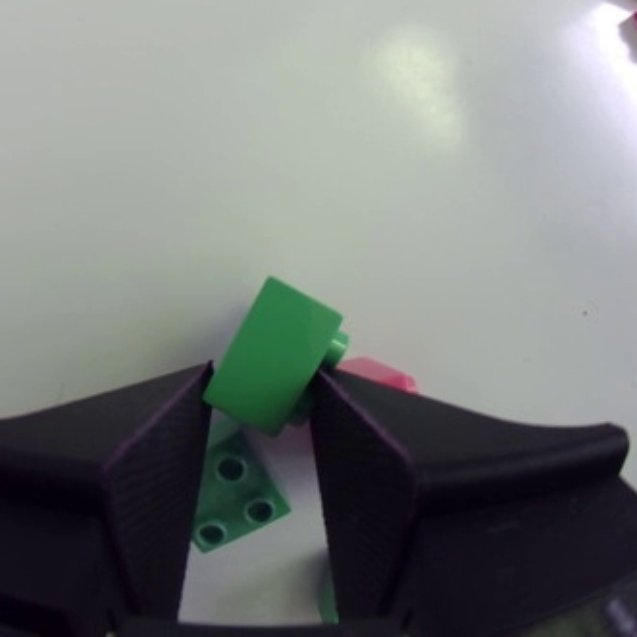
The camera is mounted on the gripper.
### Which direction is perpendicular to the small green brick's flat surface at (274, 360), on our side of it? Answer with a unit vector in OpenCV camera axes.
x=0.14, y=0.12, z=-0.98

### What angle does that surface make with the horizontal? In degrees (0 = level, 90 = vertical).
5°.

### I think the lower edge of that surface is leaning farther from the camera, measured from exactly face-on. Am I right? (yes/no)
Yes.

